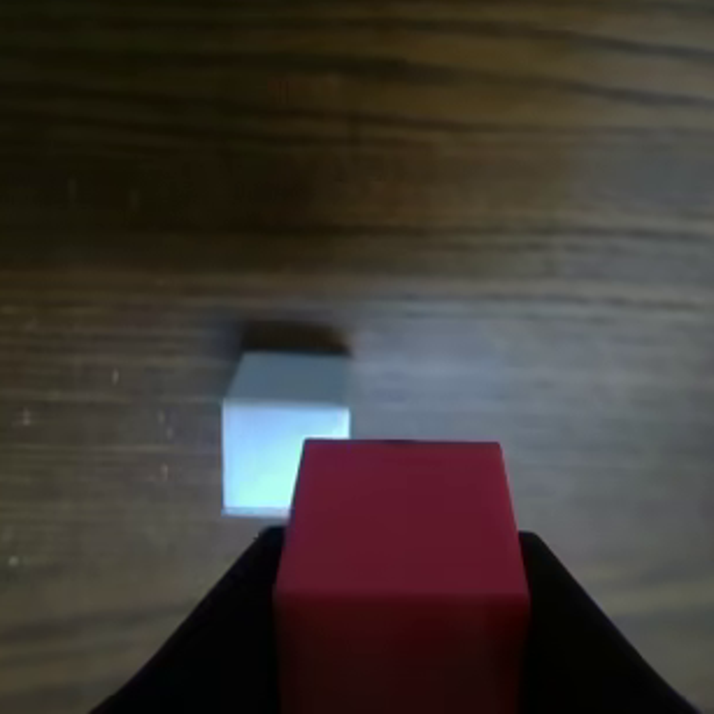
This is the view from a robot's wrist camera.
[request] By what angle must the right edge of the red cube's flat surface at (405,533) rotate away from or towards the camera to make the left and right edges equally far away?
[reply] Turn it 3 deg towards the camera
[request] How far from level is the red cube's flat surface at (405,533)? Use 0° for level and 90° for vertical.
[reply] 82 deg
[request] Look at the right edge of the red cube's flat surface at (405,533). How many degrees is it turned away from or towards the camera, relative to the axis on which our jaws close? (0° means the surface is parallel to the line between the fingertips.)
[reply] 3 deg away
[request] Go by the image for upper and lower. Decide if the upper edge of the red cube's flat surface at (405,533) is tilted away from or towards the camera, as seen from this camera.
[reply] Away
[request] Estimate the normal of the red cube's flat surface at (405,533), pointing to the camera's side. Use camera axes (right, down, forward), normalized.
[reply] x=0.01, y=-0.86, z=-0.51
